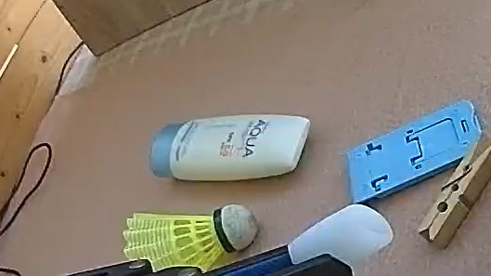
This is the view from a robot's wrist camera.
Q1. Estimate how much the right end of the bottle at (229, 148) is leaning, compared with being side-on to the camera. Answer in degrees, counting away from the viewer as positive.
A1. -45

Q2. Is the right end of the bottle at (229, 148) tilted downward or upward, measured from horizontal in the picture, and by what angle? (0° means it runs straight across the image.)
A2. 4 degrees upward

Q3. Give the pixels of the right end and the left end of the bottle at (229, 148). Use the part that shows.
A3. (309, 143) and (149, 154)

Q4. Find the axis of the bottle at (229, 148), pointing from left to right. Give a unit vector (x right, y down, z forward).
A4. (0.74, -0.05, -0.67)

